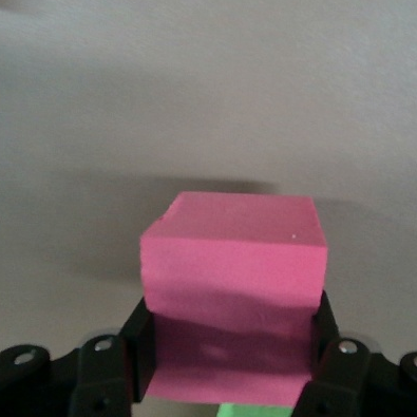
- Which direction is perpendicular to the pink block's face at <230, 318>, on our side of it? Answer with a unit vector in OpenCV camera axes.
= x=-0.15, y=0.37, z=-0.92
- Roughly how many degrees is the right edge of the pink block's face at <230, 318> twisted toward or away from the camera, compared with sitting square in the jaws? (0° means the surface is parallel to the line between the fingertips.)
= toward by 2°
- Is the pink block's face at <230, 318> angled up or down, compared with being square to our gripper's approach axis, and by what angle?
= down by 11°
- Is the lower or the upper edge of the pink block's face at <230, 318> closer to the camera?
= upper
